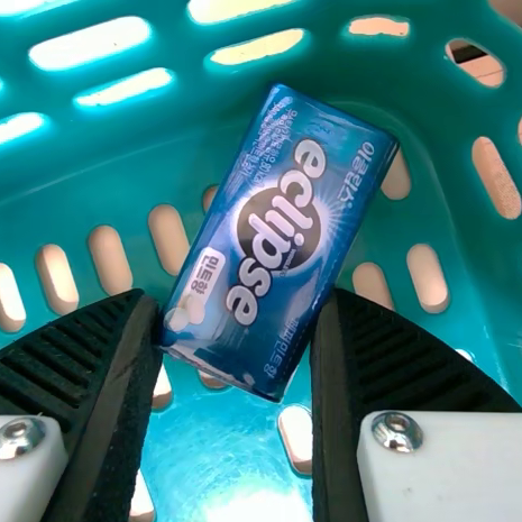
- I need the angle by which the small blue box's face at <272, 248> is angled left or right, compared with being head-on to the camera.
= 1° left
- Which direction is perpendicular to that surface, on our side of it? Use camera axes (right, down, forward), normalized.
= (-0.05, 0.02, -1.00)
